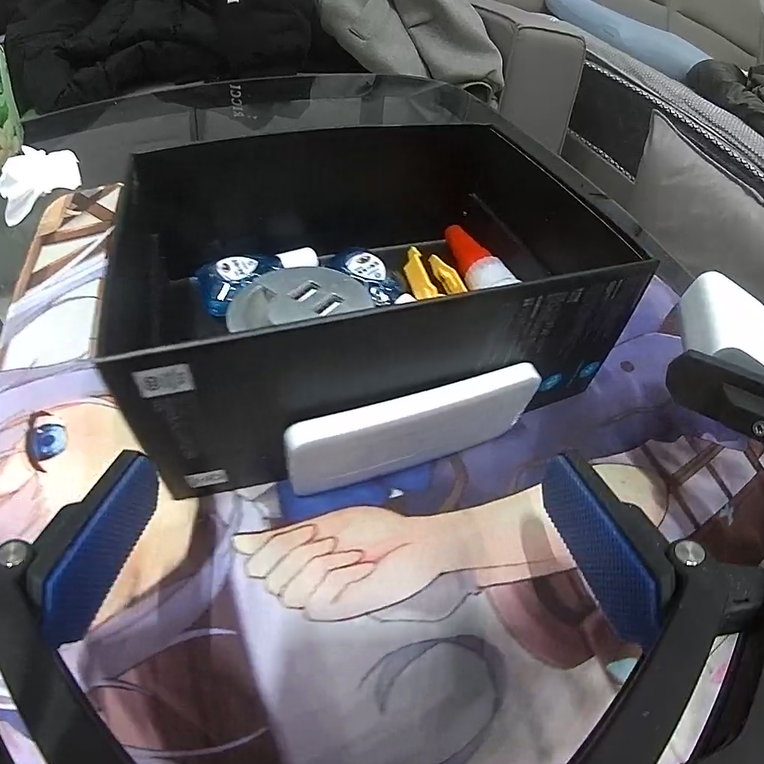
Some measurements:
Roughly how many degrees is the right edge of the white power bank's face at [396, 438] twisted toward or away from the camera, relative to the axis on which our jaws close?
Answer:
away from the camera by 18°
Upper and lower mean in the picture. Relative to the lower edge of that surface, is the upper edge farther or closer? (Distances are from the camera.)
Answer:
closer
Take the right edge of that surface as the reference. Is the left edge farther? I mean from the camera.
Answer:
no
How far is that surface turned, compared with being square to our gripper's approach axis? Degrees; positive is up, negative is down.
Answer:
-28
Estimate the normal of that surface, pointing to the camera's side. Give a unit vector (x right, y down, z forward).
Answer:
(0.36, 0.74, -0.57)
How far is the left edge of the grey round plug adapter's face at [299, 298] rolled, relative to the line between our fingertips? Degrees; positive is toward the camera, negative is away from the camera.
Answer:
1
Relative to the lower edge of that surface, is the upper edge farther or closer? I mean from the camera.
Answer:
farther
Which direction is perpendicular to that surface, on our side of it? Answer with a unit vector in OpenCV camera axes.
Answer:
(0.07, -0.64, -0.77)
